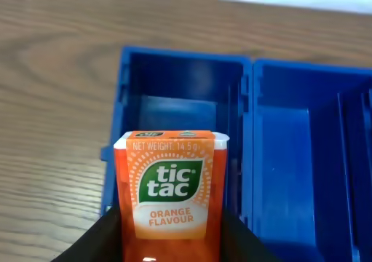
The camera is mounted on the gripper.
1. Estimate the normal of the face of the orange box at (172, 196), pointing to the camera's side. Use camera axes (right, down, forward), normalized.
(0.03, 0.16, -0.99)
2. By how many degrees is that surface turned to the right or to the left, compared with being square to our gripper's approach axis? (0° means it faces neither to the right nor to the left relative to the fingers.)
1° to the right
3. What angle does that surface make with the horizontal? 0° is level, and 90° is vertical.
24°
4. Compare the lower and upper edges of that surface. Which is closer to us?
The upper edge
